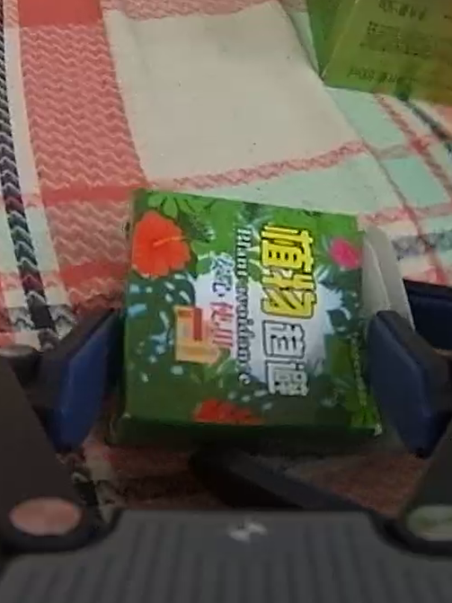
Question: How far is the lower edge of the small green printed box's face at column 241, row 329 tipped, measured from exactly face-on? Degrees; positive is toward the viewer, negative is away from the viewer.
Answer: 21

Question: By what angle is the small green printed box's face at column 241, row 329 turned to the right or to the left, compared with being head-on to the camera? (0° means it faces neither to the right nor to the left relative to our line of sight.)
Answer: To the right by 16°.

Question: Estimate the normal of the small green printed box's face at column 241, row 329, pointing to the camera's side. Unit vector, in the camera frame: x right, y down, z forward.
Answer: [0.24, -0.38, -0.89]

